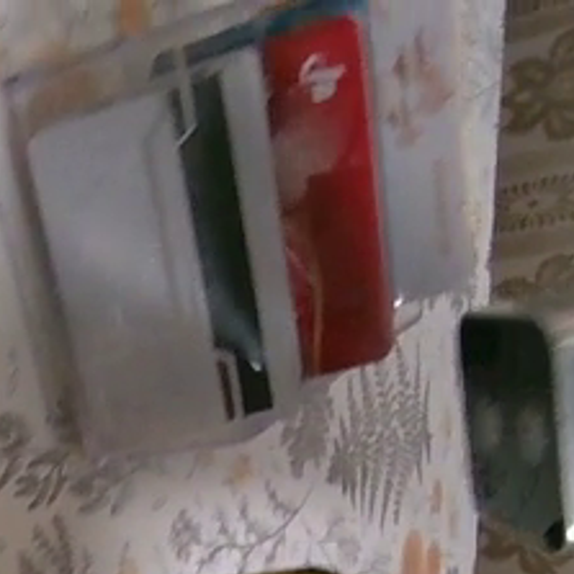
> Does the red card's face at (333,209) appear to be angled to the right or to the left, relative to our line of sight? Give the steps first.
Normal (right, down, forward): (0.37, 0.10, -0.92)
Result: to the right
